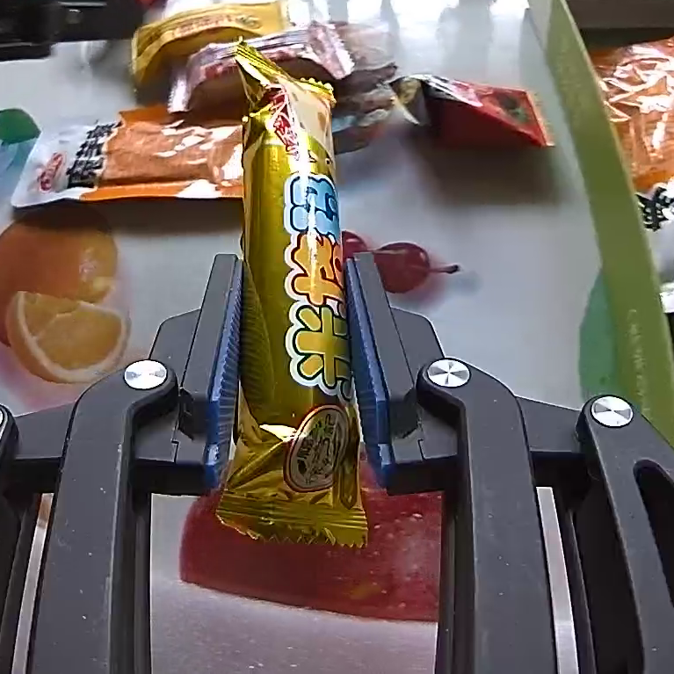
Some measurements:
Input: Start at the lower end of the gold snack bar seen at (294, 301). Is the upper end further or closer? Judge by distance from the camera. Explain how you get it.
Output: Ends: upper (290, 45); lower (297, 552)
Axis, lower to upper (right, down, forward): [-0.05, -0.95, 0.31]
Result: Further.
